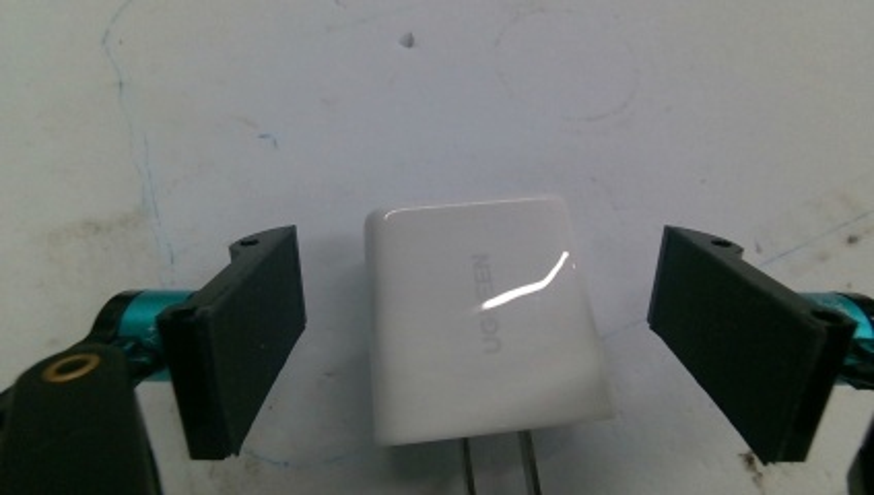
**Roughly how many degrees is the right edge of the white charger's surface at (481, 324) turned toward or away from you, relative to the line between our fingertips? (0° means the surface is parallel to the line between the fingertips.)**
away by 2°

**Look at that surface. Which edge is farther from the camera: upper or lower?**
upper

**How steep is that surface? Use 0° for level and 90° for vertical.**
1°

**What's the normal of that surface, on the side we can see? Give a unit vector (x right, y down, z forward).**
[0.03, -0.40, -0.92]

